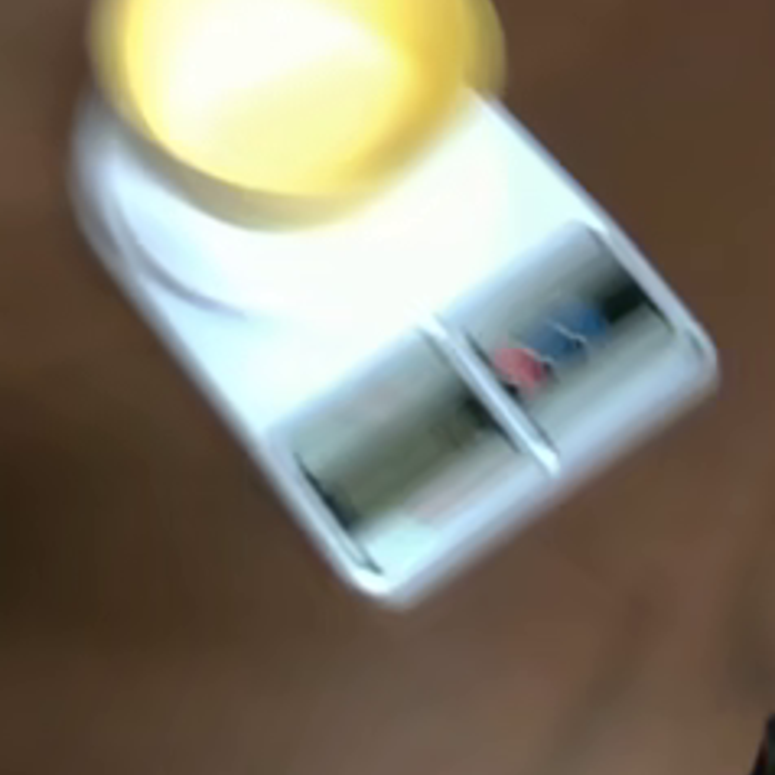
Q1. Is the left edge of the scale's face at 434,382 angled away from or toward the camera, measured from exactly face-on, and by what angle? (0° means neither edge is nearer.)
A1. 13° toward

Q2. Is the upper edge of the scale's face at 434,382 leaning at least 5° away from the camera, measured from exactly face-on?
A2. yes

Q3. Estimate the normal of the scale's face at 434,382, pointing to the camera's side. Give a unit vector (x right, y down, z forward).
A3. x=0.17, y=-0.31, z=-0.94

